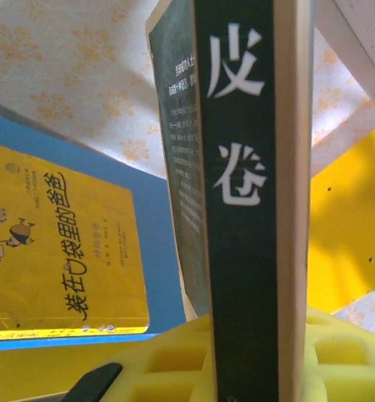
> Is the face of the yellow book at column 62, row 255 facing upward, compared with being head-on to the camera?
yes
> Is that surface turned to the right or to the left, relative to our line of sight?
to the right
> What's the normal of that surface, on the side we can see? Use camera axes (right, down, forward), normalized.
x=0.63, y=-0.55, z=-0.55
